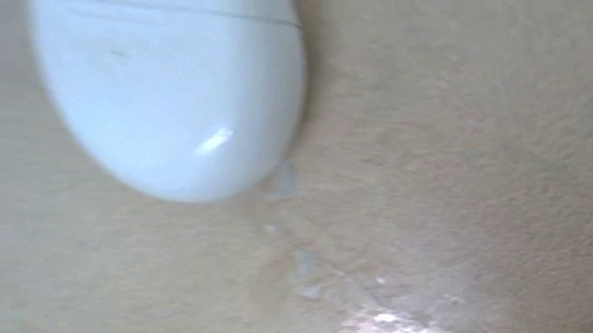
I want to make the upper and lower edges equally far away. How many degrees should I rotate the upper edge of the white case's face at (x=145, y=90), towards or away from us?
Turn it away from us by 5 deg.
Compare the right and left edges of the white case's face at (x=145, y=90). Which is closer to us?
Right.
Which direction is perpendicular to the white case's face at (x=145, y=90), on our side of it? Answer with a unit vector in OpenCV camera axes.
(-0.52, 0.13, -0.84)
